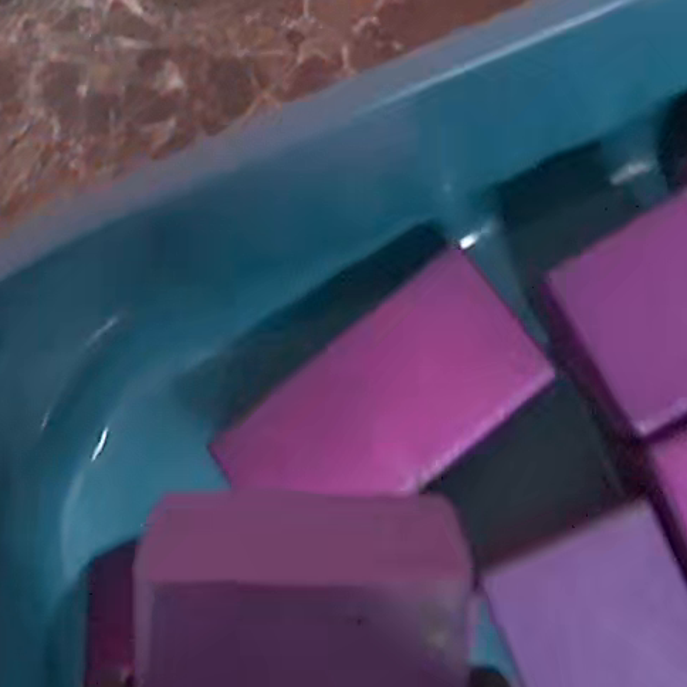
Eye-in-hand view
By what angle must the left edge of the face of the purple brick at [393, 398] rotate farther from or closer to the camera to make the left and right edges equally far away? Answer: Turn it 3 degrees closer to the camera.
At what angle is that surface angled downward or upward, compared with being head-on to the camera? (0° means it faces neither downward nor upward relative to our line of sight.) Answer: 3 degrees up.
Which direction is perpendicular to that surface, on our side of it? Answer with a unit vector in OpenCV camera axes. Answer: (-0.10, -0.11, -0.99)
